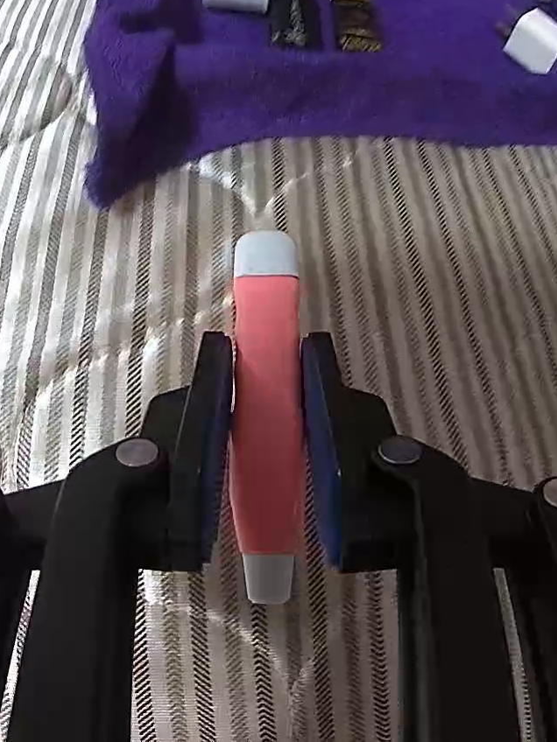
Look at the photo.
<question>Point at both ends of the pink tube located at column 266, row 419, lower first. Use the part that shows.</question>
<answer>column 265, row 603 and column 267, row 232</answer>
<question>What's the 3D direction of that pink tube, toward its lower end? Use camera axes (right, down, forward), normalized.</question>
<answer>[0.00, 0.98, -0.21]</answer>
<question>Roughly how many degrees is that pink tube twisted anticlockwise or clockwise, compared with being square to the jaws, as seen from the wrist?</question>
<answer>0 degrees</answer>
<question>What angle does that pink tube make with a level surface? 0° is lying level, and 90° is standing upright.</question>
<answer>7 degrees</answer>
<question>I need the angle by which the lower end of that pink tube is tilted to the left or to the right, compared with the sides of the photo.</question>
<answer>0 degrees</answer>
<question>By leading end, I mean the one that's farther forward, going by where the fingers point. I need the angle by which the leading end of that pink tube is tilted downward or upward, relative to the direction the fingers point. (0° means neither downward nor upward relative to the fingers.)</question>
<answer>46 degrees upward</answer>
